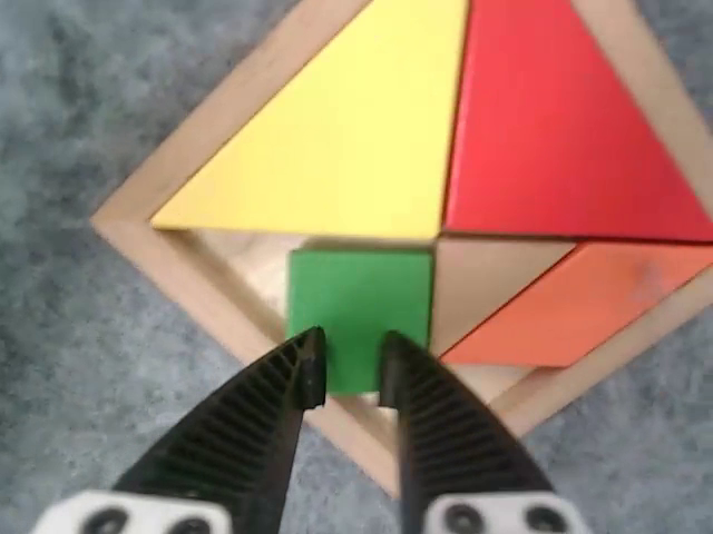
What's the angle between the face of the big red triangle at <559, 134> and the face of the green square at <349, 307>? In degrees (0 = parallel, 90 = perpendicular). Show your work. Normal (right, down, forward): [0.04, 0.32, -0.95]
Other normal: [-0.02, 0.14, -0.99]
Result: 11°
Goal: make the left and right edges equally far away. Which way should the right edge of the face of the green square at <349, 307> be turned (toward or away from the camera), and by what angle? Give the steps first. Normal (right, down, forward): [-0.02, 0.14, -0.99]
Result: turn it 2° away from the camera
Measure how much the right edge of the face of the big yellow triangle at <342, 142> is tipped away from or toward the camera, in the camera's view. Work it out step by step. Normal (right, down, forward): [0.00, 0.32, -0.95]
Result: 1° toward
